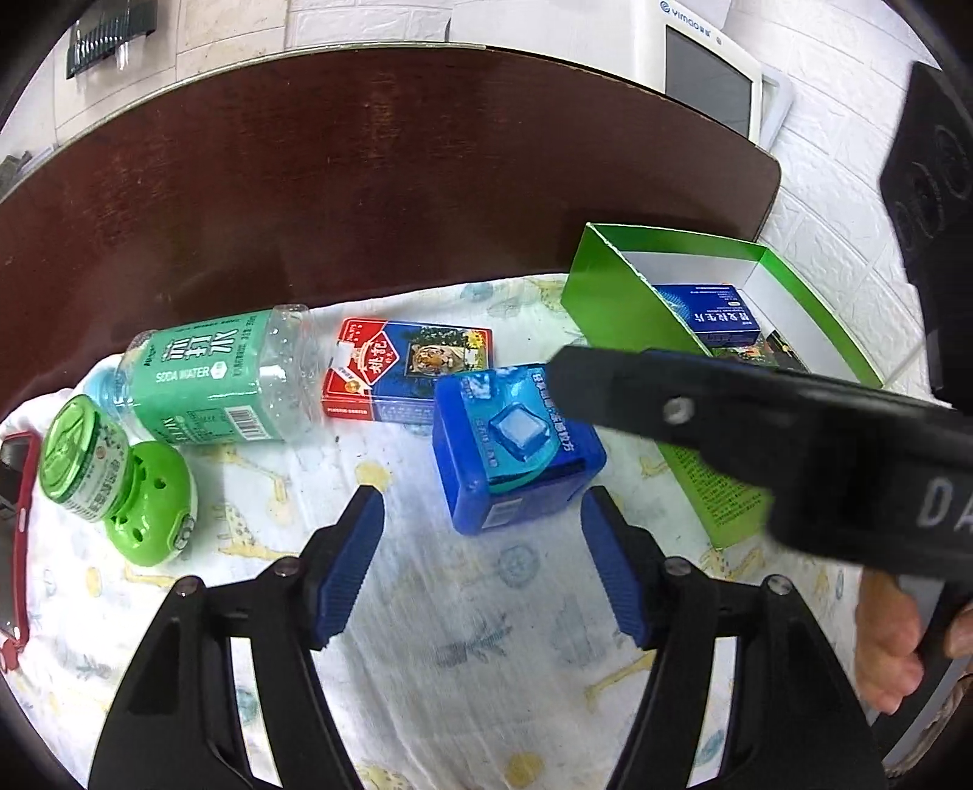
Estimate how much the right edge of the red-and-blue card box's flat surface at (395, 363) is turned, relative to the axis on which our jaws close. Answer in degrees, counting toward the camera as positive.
-9
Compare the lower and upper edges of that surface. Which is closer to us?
Lower.
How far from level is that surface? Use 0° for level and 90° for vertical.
1 degree.
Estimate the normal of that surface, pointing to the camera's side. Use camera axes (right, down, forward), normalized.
[0.17, -0.58, -0.80]
